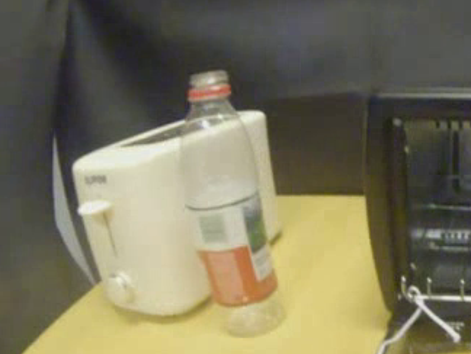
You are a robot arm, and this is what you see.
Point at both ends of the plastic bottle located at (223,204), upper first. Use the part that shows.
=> (209,71) and (259,333)
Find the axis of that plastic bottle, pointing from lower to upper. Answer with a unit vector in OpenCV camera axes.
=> [-0.17, -0.97, -0.16]
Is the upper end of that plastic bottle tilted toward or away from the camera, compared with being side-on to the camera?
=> Toward
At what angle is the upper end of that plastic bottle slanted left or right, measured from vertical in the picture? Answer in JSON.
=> {"direction": "left", "degrees": 11}
